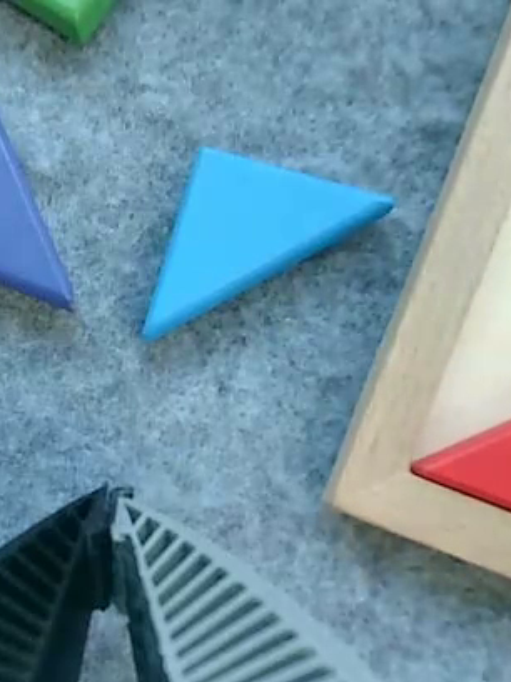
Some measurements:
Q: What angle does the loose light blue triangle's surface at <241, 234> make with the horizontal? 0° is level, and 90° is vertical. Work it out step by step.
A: Normal (right, down, forward): (0.08, -0.14, -0.99)
Up: (0.09, -0.15, -0.98)
Result: 1°
